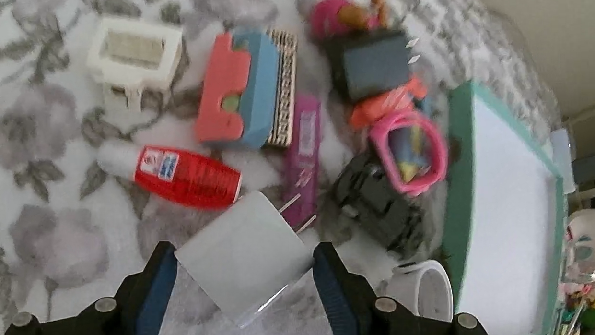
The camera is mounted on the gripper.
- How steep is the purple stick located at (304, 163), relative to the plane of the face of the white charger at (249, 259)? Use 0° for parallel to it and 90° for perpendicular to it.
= 0 deg
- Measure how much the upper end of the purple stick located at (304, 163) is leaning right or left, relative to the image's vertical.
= 5 deg right
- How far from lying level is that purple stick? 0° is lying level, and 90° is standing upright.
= 2 deg
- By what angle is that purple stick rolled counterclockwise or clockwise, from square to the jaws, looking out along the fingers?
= 9 deg clockwise
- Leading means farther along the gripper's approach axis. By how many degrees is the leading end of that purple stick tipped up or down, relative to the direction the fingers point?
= 64 deg up
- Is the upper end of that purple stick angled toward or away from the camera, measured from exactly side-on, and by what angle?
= 15 deg away
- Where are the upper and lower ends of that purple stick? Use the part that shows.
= (309, 94) and (296, 231)
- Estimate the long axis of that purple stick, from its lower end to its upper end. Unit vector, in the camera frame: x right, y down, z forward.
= [0.10, -0.97, 0.23]
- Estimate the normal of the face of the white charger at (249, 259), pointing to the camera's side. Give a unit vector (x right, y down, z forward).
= [0.28, -0.20, -0.94]
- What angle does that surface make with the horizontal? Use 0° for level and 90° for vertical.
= 6 deg
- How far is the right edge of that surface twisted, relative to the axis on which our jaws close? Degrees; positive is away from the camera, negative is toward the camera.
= 5
